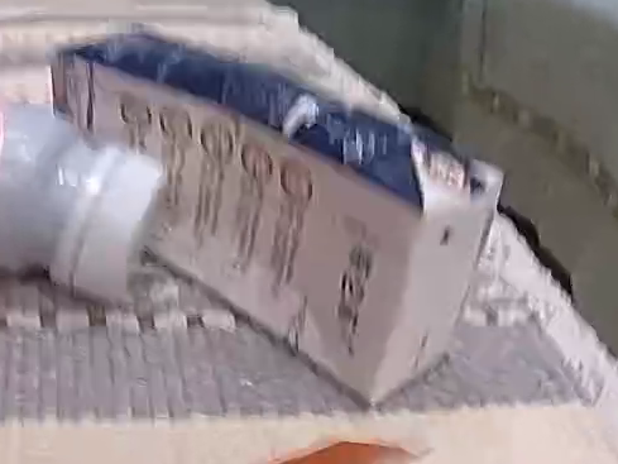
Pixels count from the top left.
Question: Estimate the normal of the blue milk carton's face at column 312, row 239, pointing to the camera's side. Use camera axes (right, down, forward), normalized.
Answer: (-0.67, 0.21, -0.71)

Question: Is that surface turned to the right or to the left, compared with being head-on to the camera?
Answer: Left

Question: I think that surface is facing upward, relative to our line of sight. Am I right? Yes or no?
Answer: No

